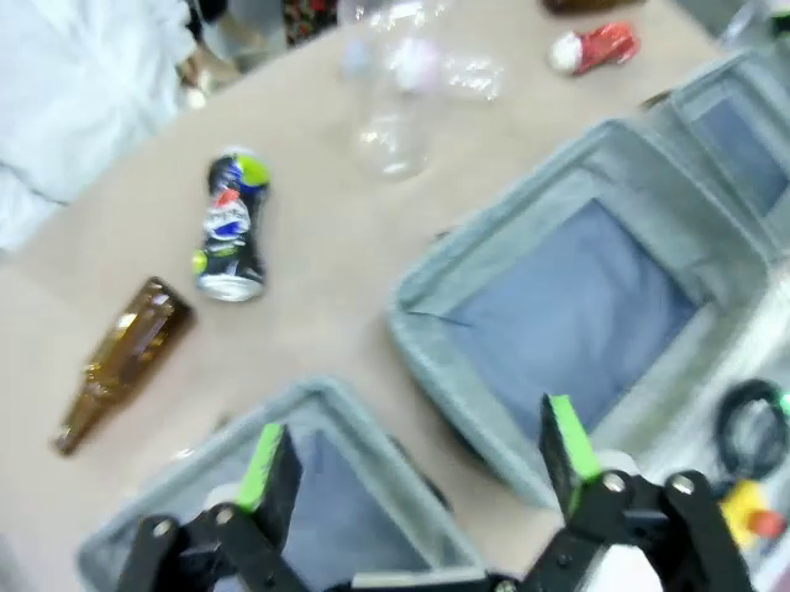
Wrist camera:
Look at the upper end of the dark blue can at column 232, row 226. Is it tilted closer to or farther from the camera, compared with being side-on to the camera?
farther
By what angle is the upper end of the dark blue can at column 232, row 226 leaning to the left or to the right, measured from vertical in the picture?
6 deg right
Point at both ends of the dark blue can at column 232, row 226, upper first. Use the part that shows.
column 241, row 151 and column 225, row 301
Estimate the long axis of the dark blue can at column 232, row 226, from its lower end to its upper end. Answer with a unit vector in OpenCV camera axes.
x=-0.04, y=-0.95, z=0.30
